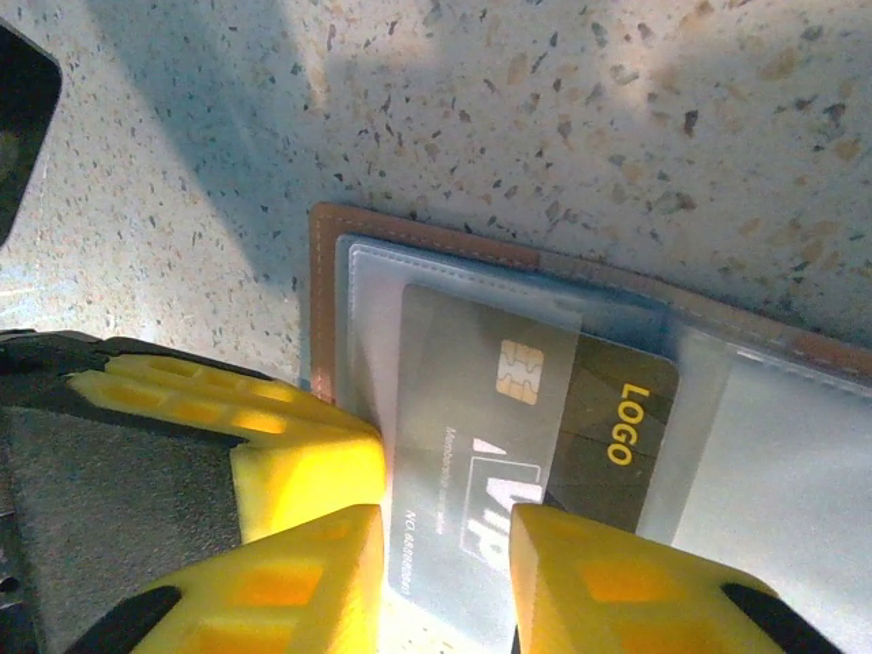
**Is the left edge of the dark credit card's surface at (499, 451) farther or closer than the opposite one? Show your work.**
Normal (right, down, forward): x=-0.57, y=0.29, z=-0.77
Result: farther

